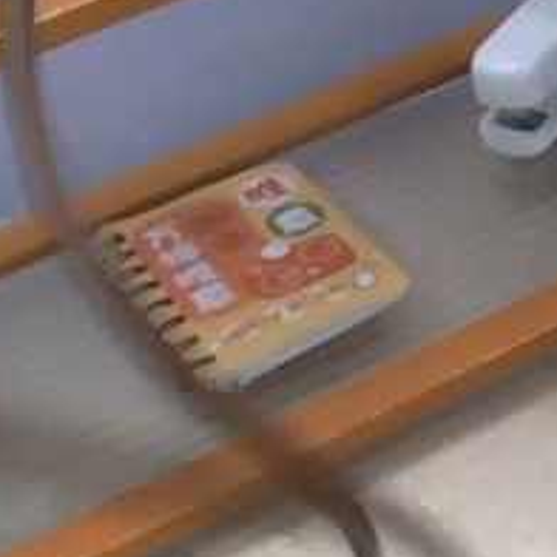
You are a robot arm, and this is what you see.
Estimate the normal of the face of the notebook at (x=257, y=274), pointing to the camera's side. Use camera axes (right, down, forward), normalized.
x=-0.20, y=-0.79, z=-0.58
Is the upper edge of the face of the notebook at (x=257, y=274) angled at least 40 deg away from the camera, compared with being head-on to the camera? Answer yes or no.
Yes
